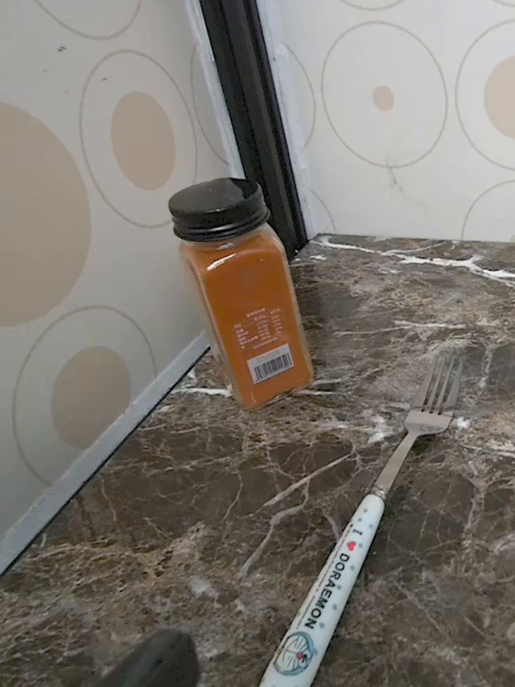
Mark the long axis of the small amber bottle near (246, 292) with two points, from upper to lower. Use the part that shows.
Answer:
(212, 179) and (279, 398)
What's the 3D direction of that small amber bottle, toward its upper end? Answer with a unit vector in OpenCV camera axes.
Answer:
x=-0.27, y=-0.85, z=-0.45
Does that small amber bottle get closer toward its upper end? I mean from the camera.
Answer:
Yes.
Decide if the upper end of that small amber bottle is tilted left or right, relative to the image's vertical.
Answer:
Left.
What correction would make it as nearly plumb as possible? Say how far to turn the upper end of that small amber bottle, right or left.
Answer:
Turn it 1 deg right.
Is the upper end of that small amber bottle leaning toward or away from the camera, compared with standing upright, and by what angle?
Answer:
4 deg away.
